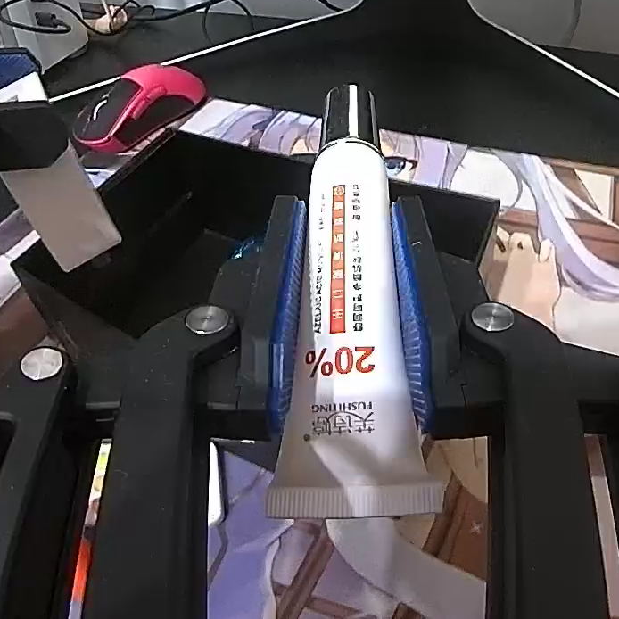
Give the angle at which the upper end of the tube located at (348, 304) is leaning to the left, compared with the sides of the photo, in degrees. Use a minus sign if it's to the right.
0

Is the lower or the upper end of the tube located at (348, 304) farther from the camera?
the upper end

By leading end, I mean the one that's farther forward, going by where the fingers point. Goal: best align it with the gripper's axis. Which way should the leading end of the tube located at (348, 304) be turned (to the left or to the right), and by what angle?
0 degrees

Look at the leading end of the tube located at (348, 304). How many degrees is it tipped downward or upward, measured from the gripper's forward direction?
24 degrees upward

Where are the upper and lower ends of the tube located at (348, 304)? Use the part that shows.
(349, 85) and (347, 520)

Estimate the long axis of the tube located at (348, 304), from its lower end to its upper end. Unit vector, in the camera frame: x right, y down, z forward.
[0.05, -0.89, 0.45]

